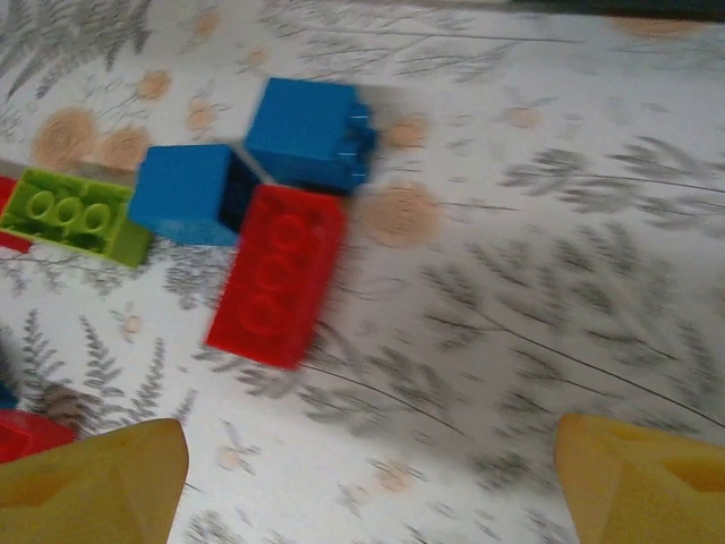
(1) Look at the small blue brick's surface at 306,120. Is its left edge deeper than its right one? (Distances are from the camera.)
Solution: Yes
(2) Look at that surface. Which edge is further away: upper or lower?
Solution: The upper edge
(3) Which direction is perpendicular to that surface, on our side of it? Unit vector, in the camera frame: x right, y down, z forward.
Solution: (-0.22, -0.24, -0.95)
